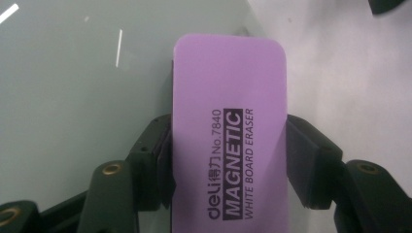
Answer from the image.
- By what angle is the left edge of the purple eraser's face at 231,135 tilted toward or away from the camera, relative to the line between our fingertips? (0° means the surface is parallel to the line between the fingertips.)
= toward the camera by 7°
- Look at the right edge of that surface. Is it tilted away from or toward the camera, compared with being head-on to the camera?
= away from the camera
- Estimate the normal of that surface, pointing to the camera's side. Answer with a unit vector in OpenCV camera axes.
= x=0.11, y=-0.12, z=-0.99
